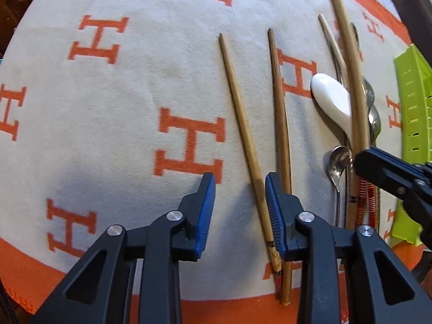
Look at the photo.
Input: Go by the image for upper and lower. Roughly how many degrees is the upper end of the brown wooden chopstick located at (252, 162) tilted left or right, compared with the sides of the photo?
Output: Left by 13°
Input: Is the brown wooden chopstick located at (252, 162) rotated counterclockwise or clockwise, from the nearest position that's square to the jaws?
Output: Counterclockwise
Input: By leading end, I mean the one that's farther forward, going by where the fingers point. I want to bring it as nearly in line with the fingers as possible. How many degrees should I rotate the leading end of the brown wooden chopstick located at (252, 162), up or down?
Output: Turn it down by 69°
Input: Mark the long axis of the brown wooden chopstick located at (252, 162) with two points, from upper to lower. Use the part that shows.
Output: (221, 33) and (280, 290)
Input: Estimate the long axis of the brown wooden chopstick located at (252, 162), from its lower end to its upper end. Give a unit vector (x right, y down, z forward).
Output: [-0.22, -0.97, -0.05]
